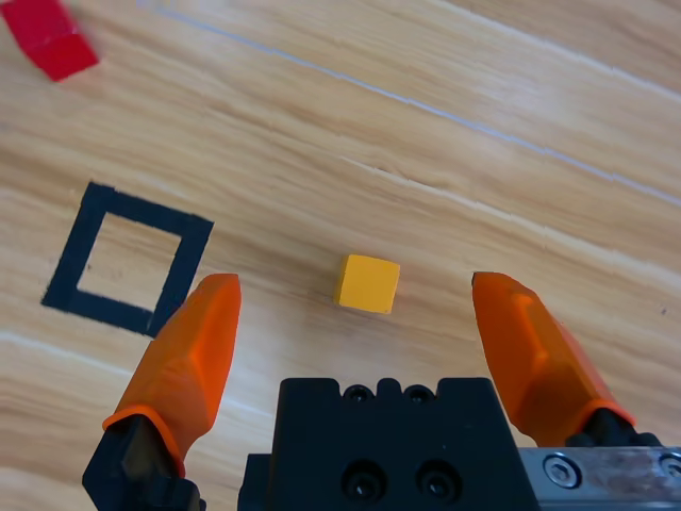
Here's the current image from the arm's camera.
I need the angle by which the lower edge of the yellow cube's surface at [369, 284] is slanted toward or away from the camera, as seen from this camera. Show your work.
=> Normal (right, down, forward): [0.11, -0.09, -0.99]
Result: toward by 1 degree
